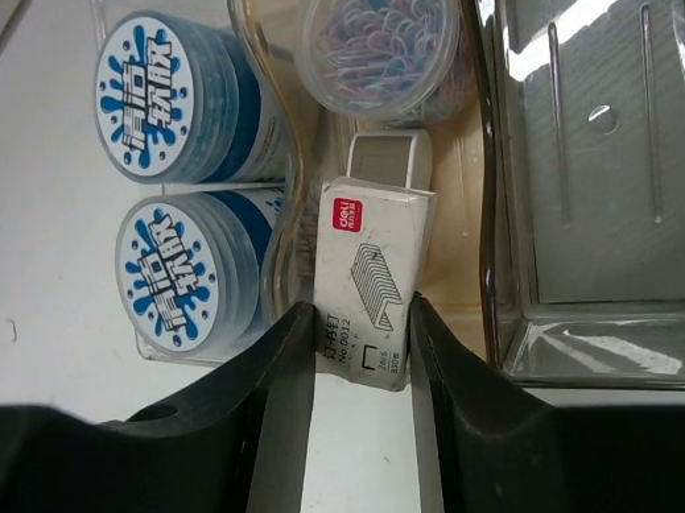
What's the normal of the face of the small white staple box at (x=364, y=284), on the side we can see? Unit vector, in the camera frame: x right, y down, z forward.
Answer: [-0.38, 0.13, -0.92]
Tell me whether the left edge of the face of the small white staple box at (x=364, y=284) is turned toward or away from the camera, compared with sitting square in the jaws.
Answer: away from the camera
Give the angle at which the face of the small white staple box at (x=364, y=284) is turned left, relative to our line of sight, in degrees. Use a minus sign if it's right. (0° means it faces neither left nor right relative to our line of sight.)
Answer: 20
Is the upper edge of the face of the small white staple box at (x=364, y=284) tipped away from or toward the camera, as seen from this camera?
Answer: toward the camera
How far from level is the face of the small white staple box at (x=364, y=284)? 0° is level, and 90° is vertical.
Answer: 7 degrees
